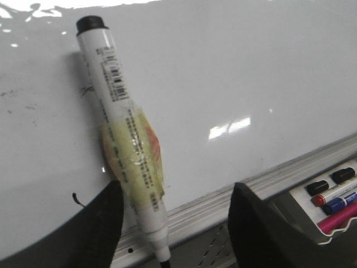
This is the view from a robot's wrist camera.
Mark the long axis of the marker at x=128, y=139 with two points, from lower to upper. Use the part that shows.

x=169, y=263 and x=86, y=16

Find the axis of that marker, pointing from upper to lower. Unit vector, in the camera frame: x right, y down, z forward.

(0.29, 0.94, 0.17)

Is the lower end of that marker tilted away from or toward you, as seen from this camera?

away from me

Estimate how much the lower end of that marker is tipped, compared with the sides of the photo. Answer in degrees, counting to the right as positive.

19

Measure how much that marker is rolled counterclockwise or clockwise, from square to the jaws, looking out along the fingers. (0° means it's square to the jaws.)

counterclockwise by 20 degrees

